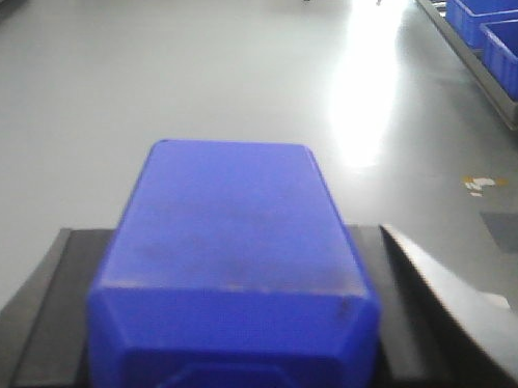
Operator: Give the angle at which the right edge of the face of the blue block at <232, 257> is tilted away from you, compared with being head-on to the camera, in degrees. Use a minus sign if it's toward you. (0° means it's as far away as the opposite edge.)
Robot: 2
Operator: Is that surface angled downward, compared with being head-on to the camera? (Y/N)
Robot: N
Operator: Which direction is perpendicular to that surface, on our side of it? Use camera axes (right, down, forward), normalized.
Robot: (0.04, -0.86, -0.51)
